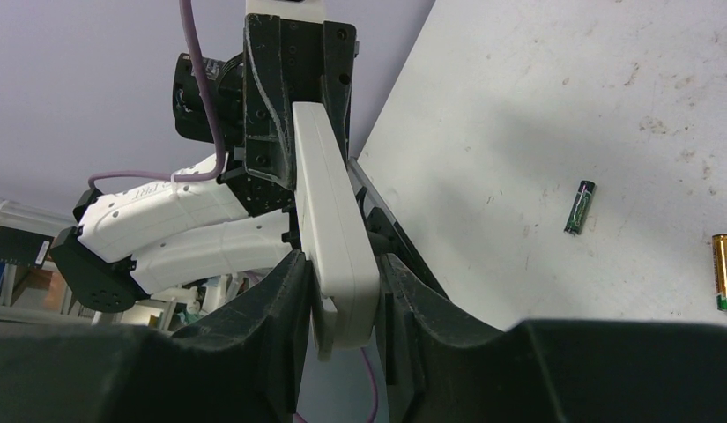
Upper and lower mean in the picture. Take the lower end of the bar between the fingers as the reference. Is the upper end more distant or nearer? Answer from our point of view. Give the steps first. Ends: upper (x=303, y=101); lower (x=364, y=343)
Axis, lower to upper (right, down, forward): (-0.22, -0.64, 0.73)
Result: More distant.
